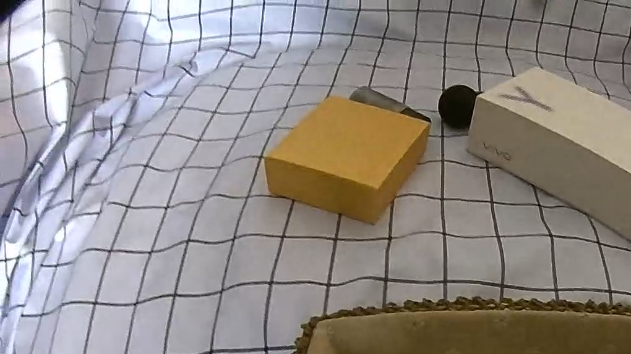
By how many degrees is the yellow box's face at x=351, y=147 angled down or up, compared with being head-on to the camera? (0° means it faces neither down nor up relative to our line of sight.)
up by 50°
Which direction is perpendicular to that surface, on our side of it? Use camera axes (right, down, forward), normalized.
(-0.08, -0.73, -0.68)
